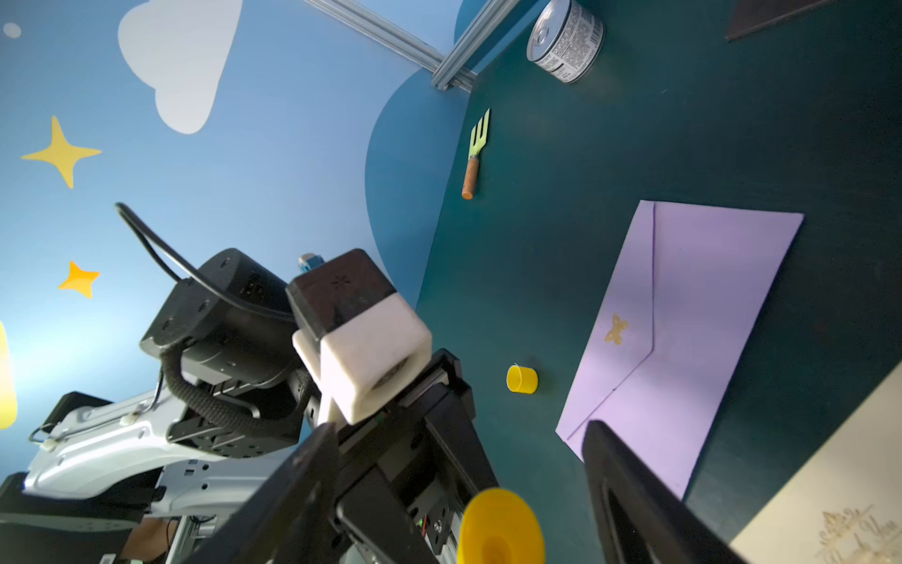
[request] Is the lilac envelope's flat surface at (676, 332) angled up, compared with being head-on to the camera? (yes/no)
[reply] yes
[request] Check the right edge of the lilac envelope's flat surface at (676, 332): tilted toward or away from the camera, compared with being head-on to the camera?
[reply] toward
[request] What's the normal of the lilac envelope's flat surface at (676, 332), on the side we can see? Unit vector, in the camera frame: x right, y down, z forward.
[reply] x=-0.88, y=-0.24, z=-0.42
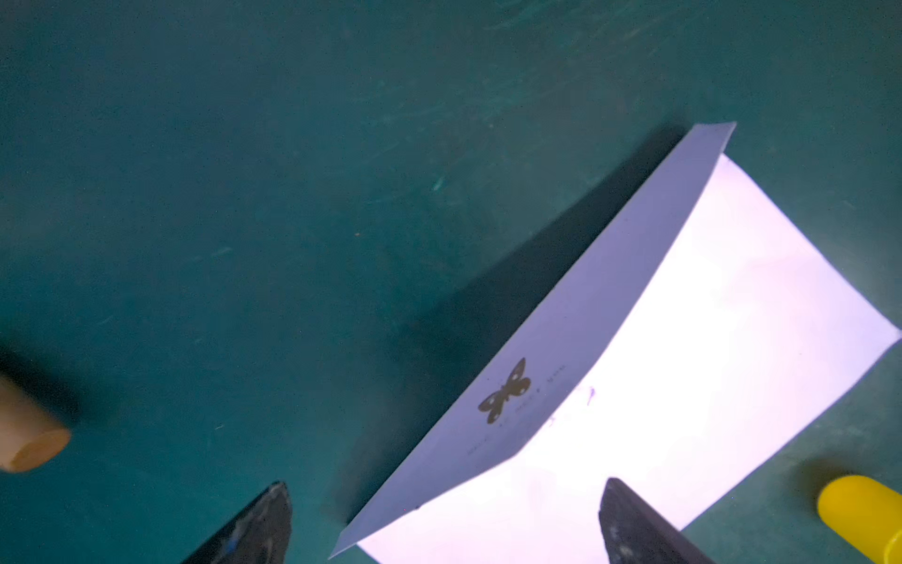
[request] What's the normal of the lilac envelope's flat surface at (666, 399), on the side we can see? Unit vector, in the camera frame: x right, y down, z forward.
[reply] x=-0.08, y=0.14, z=-0.99
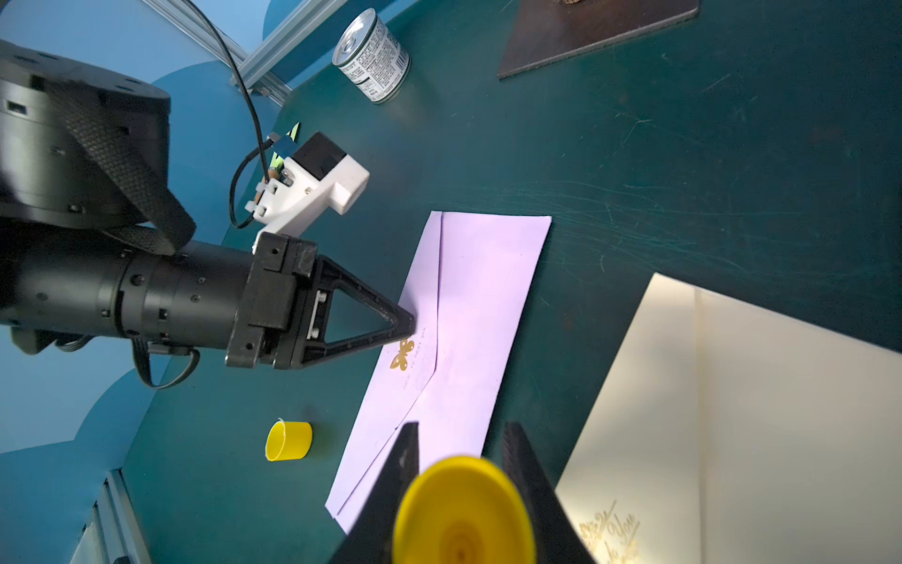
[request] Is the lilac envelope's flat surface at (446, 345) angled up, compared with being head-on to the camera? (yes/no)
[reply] yes
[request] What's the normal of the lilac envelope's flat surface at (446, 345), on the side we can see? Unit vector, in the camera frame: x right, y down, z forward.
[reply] x=-0.57, y=-0.34, z=-0.75
